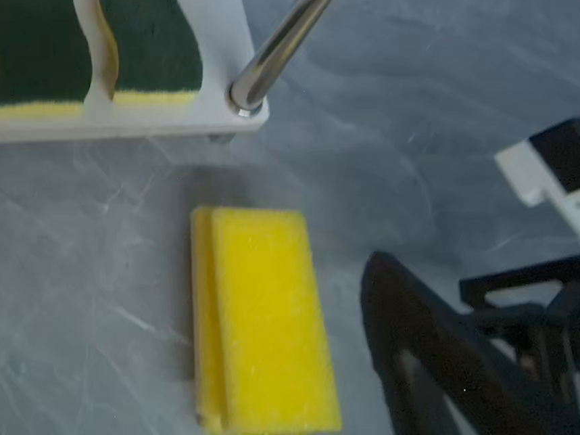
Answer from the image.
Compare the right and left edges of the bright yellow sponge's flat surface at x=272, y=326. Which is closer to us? The left edge
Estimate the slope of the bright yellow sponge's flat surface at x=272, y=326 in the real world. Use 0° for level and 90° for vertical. 1°
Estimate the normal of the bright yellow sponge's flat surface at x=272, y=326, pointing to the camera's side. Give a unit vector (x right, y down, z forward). (0.44, -0.23, -0.87)
